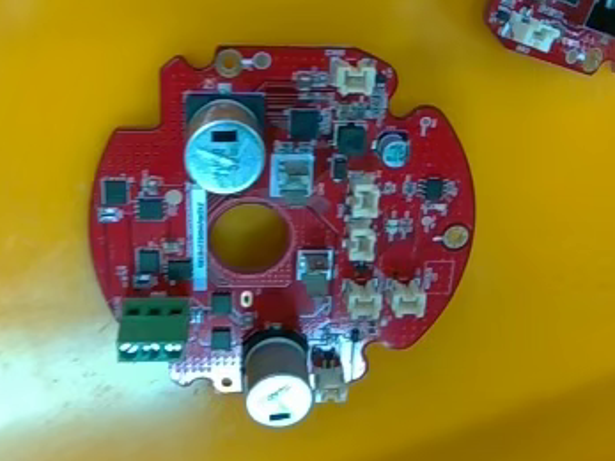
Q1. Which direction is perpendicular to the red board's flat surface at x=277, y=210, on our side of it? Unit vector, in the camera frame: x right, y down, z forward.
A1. (0.11, 0.46, -0.88)

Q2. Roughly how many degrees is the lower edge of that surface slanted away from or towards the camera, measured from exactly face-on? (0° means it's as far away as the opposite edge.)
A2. 26 deg away

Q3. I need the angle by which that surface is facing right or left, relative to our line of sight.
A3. 5 deg right

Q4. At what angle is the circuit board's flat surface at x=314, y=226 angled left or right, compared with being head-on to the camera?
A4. 8 deg right

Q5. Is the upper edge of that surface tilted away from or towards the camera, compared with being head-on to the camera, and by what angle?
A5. 27 deg towards

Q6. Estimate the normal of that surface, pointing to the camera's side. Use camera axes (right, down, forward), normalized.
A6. (0.11, 0.46, -0.88)

